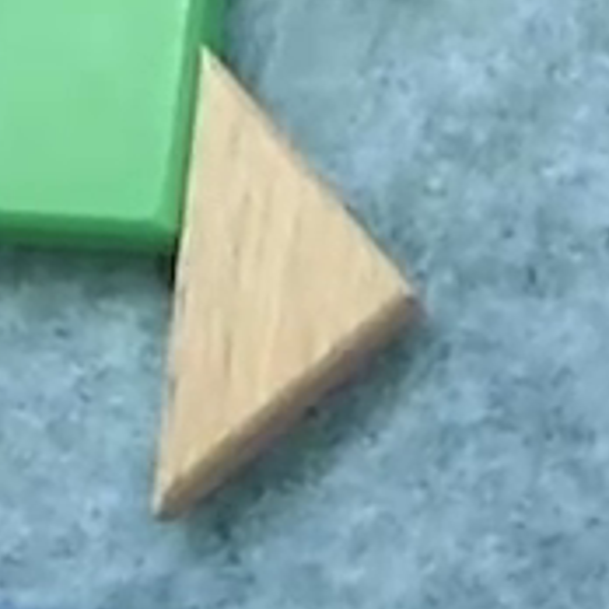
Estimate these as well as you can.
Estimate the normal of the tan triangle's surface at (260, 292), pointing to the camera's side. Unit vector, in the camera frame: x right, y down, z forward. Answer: (-0.25, -0.21, -0.95)
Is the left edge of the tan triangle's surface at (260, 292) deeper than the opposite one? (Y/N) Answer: Y
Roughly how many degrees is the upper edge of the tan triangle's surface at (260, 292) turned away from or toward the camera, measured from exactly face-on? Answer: away by 13 degrees
